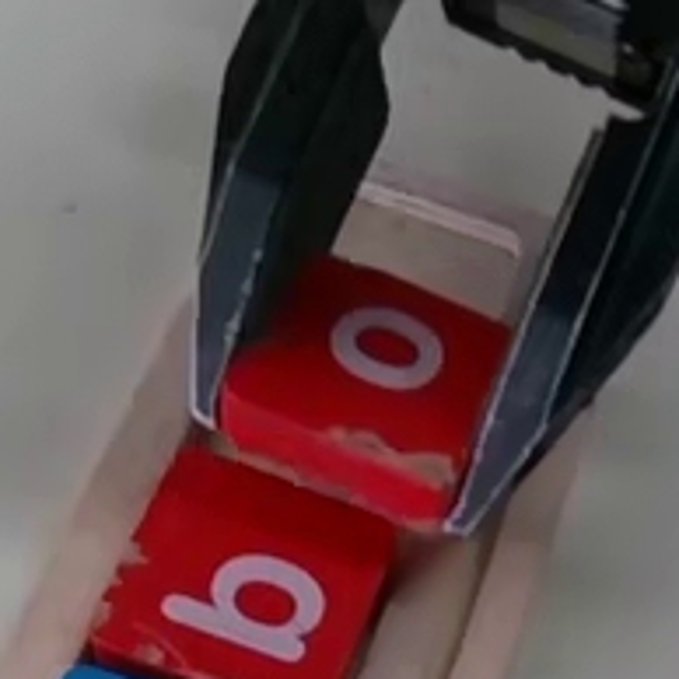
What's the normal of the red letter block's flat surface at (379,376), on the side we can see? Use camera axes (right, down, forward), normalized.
x=0.06, y=-0.64, z=-0.77
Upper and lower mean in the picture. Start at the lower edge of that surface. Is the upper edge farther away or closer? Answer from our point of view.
farther away
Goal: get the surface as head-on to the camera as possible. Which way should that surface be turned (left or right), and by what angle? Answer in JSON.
{"turn": "left", "degrees": 6}
